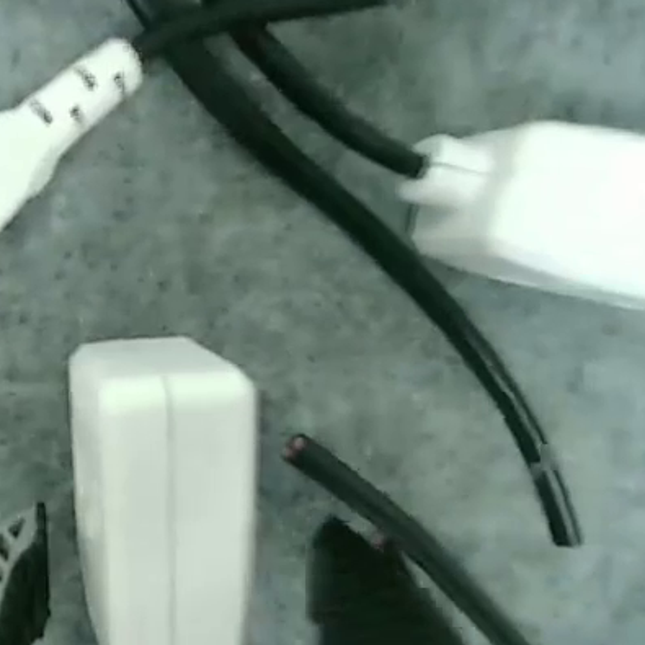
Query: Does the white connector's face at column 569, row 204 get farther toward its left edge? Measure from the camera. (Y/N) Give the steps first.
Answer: Normal (right, down, forward): x=0.25, y=0.16, z=-0.96
Result: N
